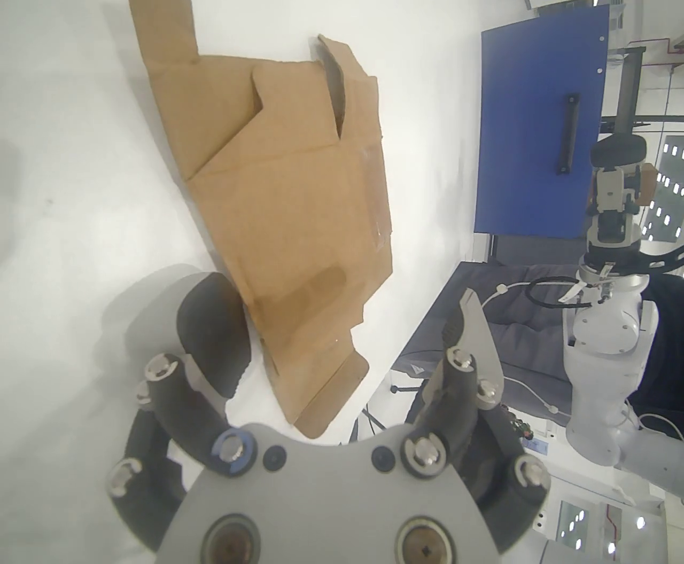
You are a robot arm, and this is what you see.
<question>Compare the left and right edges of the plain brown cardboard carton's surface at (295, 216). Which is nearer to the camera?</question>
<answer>the left edge</answer>
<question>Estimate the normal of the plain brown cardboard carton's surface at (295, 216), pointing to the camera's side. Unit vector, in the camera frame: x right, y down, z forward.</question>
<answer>[0.80, 0.19, -0.57]</answer>
